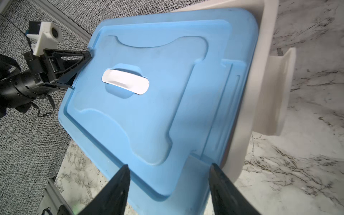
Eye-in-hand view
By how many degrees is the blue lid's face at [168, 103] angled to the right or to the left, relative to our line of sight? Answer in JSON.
{"direction": "left", "degrees": 28}
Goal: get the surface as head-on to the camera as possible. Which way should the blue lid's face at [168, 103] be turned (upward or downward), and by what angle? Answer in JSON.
{"turn": "down", "degrees": 20}
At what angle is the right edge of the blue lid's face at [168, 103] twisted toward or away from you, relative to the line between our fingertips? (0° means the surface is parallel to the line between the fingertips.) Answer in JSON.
{"direction": "toward", "degrees": 28}
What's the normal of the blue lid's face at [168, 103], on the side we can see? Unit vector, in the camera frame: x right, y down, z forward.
[-0.42, -0.28, -0.86]
